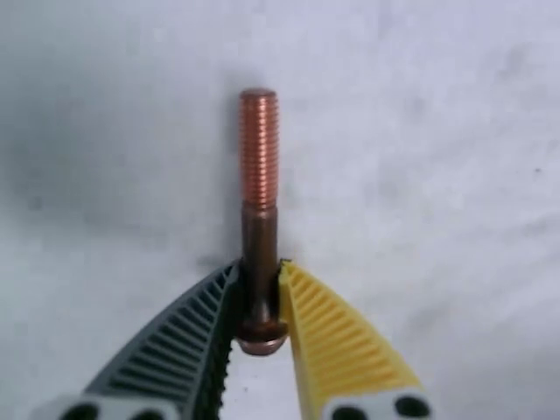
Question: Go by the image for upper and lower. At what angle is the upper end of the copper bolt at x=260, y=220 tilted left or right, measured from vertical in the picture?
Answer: left by 1 degree

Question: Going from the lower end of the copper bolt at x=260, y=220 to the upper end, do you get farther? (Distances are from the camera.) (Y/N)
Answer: N

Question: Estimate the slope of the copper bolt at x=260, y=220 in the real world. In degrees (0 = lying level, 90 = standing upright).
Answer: 7 degrees

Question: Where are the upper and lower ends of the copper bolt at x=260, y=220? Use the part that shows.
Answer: x=258, y=88 and x=261, y=354

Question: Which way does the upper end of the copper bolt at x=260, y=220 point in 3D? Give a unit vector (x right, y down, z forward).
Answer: (0.01, -0.91, -0.40)

